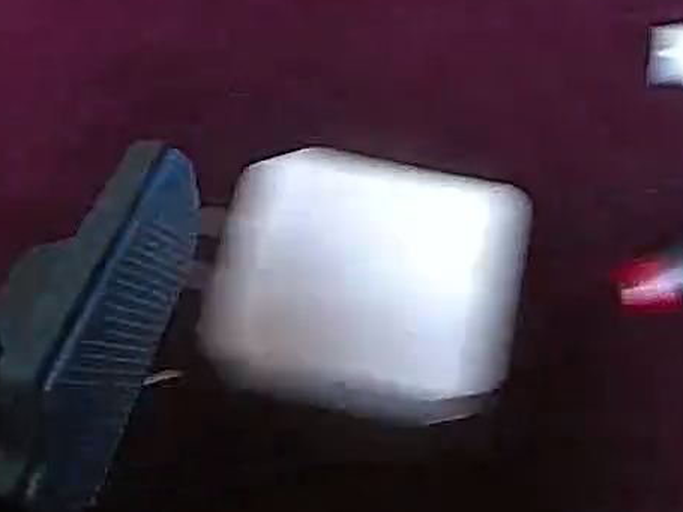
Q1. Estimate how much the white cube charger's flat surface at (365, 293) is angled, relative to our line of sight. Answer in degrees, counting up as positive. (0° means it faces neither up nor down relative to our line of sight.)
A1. 18

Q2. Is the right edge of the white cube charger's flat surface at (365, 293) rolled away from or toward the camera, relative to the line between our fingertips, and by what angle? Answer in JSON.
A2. {"direction": "away", "degrees": 4}

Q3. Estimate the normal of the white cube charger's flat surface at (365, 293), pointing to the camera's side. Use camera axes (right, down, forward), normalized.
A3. (-0.01, -0.34, -0.94)

